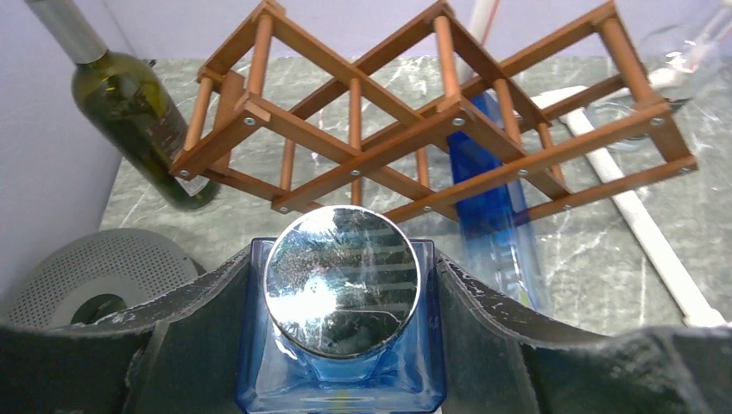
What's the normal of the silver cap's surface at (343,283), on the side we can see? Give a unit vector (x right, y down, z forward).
[0.02, -0.43, -0.90]
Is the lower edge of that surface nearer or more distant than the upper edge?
Nearer.
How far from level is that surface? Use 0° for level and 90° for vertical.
2°.
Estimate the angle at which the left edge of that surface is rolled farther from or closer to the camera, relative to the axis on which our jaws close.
Closer to the camera by 1°.
